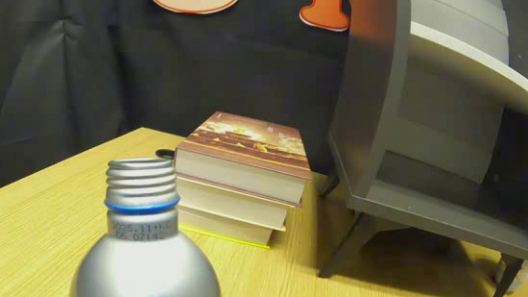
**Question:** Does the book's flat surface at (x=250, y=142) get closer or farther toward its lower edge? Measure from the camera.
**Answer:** Closer

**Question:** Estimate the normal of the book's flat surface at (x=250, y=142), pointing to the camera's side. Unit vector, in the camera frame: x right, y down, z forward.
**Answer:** x=0.23, y=-0.91, z=-0.35

